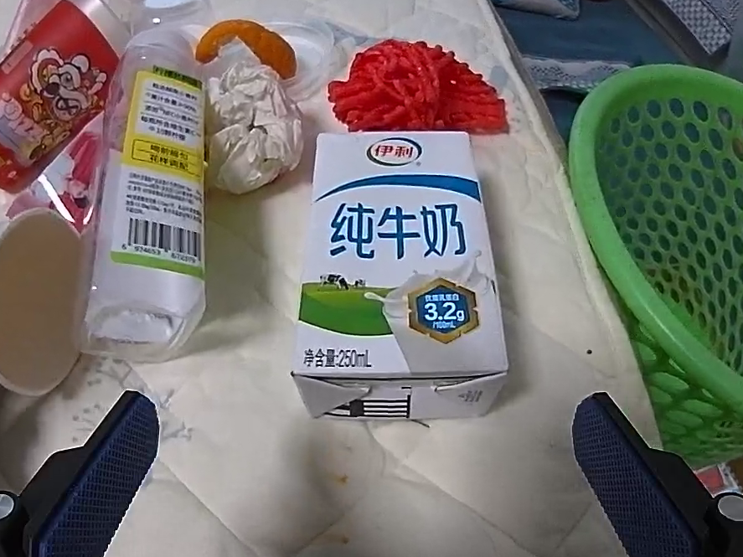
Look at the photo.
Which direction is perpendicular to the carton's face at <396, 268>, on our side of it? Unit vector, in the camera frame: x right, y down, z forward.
(-0.02, -0.56, -0.83)
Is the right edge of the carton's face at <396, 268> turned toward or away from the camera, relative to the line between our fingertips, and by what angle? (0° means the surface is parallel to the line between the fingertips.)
2 degrees toward.
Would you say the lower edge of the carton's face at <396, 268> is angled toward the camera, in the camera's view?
Yes.
